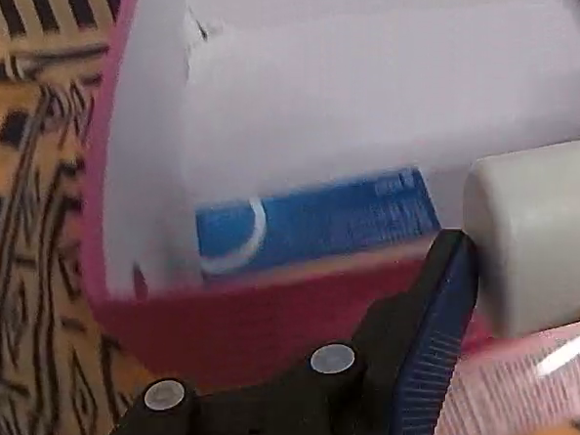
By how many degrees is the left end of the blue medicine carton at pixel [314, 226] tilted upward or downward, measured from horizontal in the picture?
downward by 12°
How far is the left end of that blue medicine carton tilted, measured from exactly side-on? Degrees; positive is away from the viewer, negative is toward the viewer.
-3
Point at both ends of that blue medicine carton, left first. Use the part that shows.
[196, 251] and [433, 199]
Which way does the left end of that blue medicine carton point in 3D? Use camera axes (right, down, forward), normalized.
[-0.98, 0.22, -0.01]
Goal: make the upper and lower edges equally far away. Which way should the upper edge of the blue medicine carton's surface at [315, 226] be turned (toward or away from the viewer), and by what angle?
turn it toward the viewer by 32°
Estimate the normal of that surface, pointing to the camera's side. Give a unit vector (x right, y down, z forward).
[-0.12, -0.55, -0.83]
